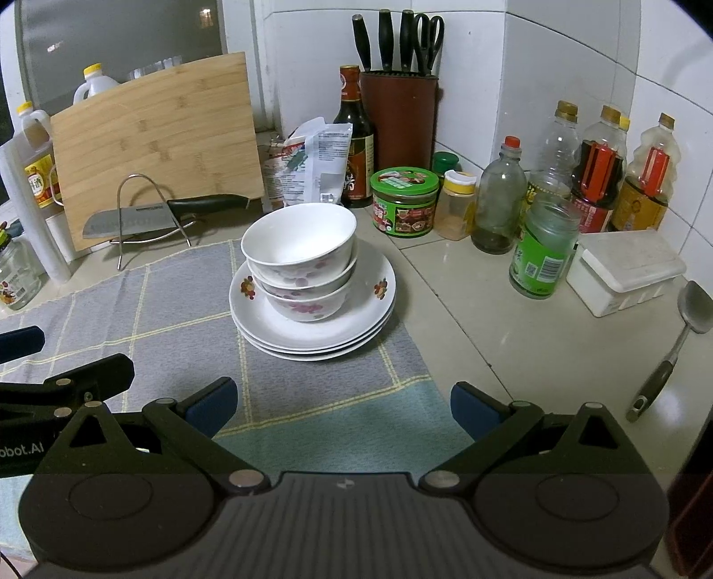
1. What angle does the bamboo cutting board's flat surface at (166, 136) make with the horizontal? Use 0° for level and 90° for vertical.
71°
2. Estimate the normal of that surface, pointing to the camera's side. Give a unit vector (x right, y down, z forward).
x=0.33, y=0.36, z=-0.87
